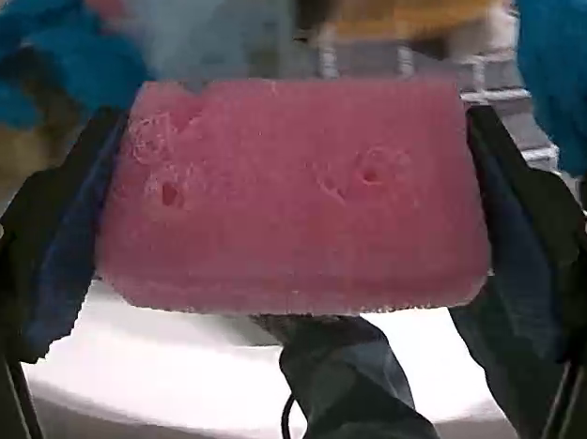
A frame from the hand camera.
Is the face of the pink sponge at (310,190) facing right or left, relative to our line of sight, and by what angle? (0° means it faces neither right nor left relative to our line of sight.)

left by 1 degree

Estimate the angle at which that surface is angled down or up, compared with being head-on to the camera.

up by 27 degrees

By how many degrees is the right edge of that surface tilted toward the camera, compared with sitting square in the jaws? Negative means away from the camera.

3

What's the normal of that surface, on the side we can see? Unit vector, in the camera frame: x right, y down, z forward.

[-0.04, -0.41, -0.91]

